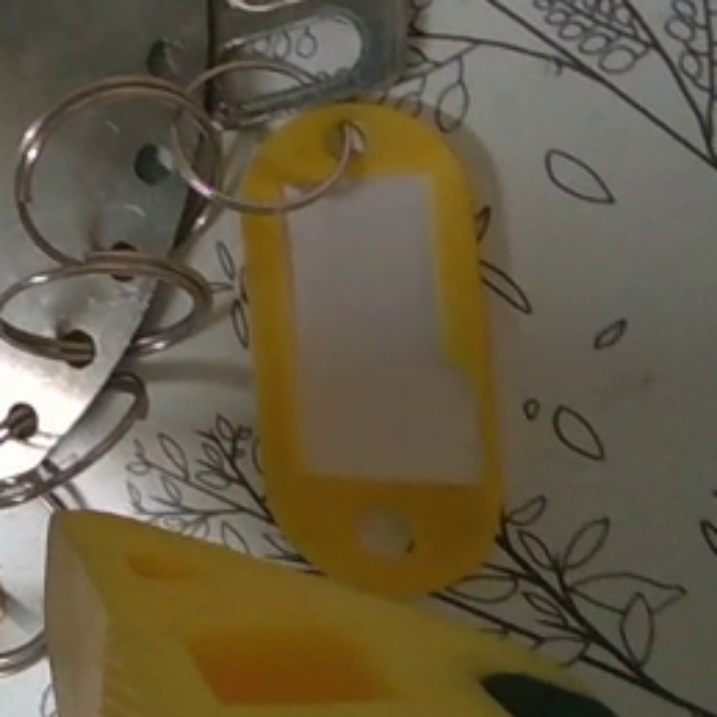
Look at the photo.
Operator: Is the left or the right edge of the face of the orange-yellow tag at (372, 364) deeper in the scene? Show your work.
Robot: Normal (right, down, forward): [-0.15, 0.16, -0.98]
Result: left
